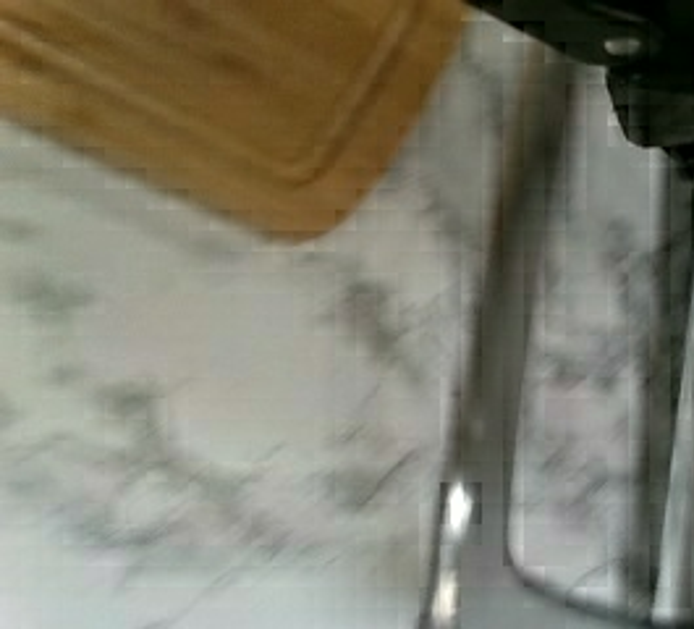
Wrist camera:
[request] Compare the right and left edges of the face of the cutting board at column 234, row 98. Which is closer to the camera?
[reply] left
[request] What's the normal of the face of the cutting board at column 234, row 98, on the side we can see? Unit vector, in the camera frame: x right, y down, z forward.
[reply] x=0.35, y=-0.04, z=-0.94
